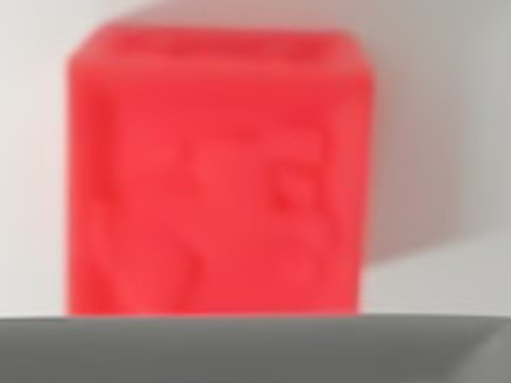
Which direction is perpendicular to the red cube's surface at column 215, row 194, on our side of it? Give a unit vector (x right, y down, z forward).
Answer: [0.03, 0.21, -0.98]
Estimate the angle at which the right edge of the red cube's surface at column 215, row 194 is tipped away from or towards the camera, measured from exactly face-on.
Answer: 0 degrees.
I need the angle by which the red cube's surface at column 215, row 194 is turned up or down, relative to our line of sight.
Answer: Down by 12 degrees.
